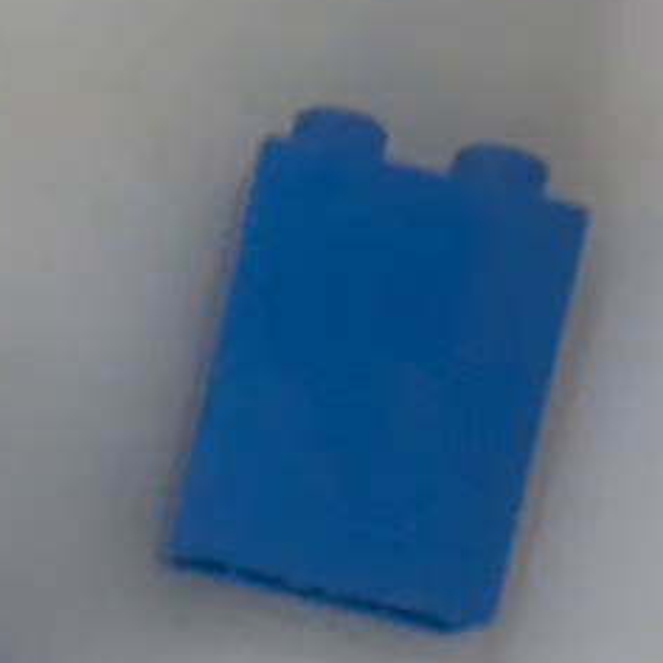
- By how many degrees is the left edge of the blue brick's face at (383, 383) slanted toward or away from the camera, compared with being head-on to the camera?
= 11° toward the camera
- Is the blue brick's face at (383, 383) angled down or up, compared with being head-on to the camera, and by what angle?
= 10° up
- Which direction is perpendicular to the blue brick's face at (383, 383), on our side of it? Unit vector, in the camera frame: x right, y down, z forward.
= x=0.16, y=-0.20, z=-0.97
